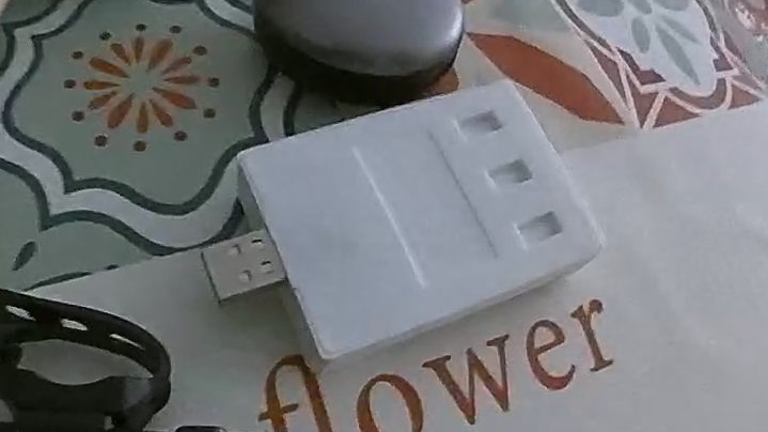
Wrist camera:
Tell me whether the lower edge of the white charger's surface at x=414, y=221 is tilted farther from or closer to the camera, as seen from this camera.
Closer
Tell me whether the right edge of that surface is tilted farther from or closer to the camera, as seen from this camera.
Farther
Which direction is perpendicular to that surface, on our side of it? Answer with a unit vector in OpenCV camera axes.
[0.25, -0.45, -0.85]
